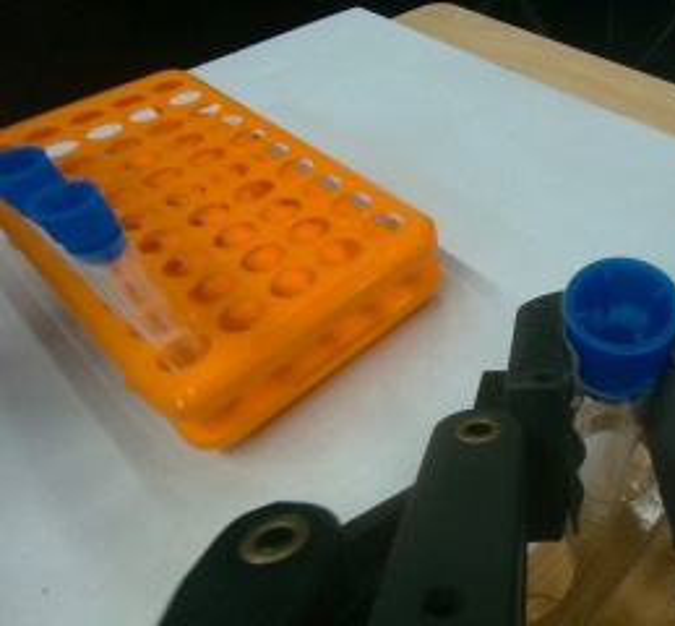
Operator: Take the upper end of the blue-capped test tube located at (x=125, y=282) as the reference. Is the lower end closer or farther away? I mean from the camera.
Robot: farther away
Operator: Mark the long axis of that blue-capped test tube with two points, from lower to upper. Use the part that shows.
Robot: (x=194, y=363) and (x=45, y=188)
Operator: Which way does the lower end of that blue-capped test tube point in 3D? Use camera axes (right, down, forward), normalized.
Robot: (0.24, 0.60, 0.76)
